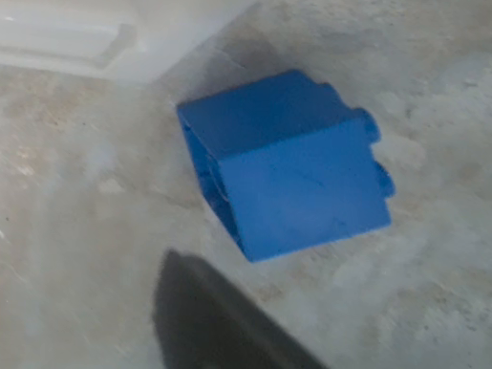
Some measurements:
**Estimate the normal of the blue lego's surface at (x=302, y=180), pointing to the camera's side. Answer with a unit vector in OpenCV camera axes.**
x=0.37, y=0.47, z=-0.80

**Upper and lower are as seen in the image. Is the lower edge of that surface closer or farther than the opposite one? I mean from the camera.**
Farther

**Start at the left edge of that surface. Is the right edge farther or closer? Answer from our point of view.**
Farther

